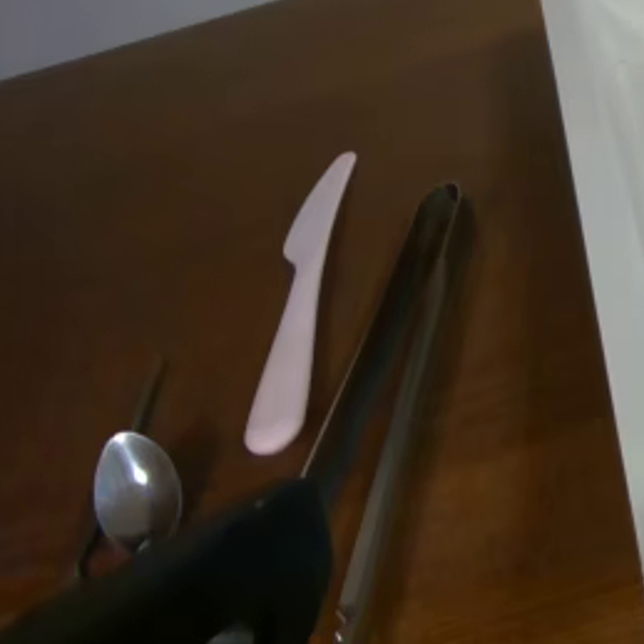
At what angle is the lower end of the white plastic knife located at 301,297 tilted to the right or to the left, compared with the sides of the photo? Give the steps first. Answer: Ends: lower 271,454; upper 330,148
Result: Left by 11 degrees.
